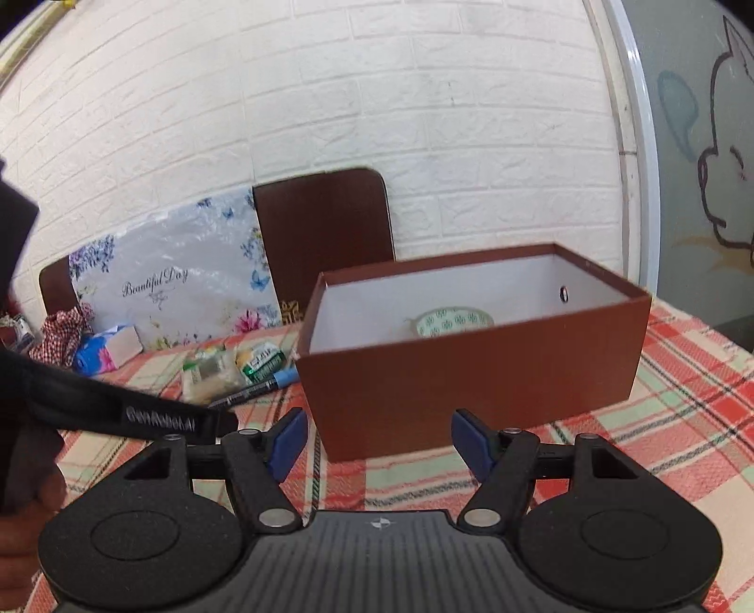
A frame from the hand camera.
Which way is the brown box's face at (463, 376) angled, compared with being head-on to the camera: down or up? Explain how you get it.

Normal (right, down, forward): x=0.05, y=0.41, z=-0.91
Result: Down

